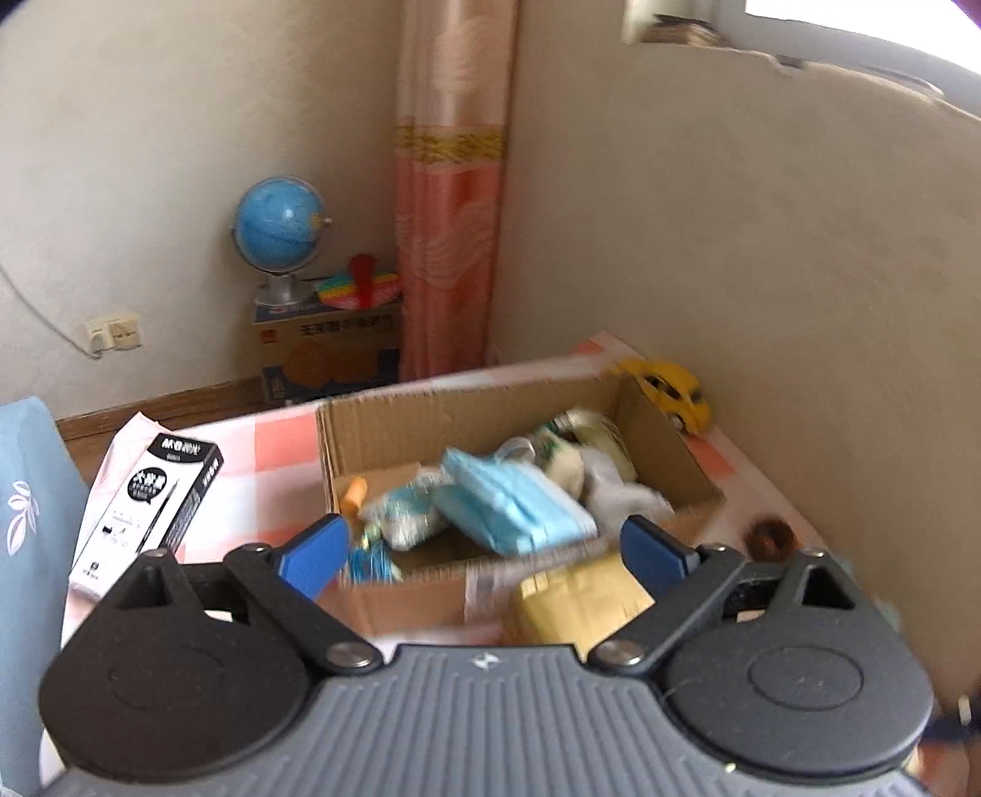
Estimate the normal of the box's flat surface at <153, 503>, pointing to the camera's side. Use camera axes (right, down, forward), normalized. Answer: [0.12, -0.78, -0.61]
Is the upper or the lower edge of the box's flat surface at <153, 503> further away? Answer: the upper edge
